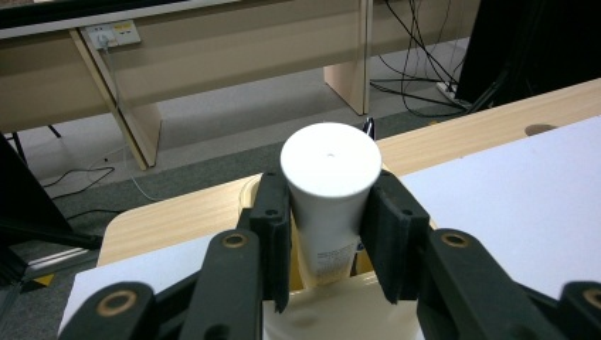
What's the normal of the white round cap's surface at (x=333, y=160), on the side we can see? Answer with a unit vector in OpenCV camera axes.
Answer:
[-0.03, -0.61, -0.79]
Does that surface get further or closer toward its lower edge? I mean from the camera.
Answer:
Closer
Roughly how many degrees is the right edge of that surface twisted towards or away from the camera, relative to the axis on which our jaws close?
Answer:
2° towards
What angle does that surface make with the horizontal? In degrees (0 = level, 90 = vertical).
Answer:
13°
